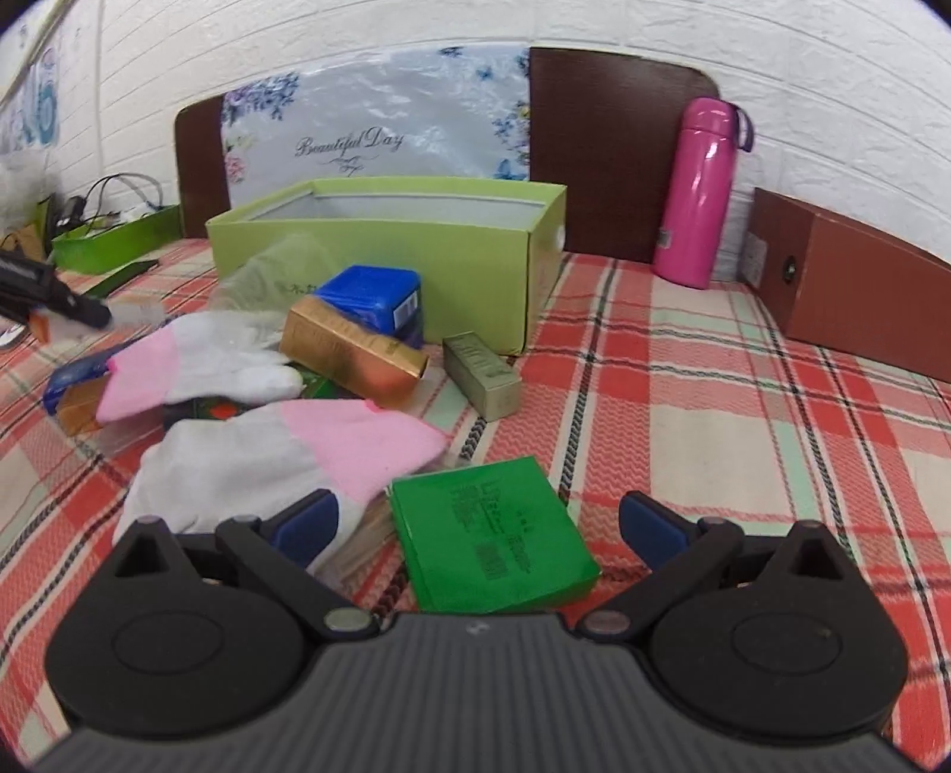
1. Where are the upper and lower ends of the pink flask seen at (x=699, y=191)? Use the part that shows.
(x=717, y=98) and (x=676, y=283)
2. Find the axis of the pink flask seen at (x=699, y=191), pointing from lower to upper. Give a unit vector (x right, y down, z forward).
(0.18, -0.89, -0.43)
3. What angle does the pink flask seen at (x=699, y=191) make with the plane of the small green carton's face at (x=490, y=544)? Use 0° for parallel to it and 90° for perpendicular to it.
77 degrees.
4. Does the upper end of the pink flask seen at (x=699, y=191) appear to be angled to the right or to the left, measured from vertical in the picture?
Right.
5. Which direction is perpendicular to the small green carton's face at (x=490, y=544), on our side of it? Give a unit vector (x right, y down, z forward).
(0.13, -0.77, -0.62)
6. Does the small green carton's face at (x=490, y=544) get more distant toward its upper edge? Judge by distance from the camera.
Yes.
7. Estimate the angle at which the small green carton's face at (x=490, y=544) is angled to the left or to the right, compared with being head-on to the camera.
10 degrees right.
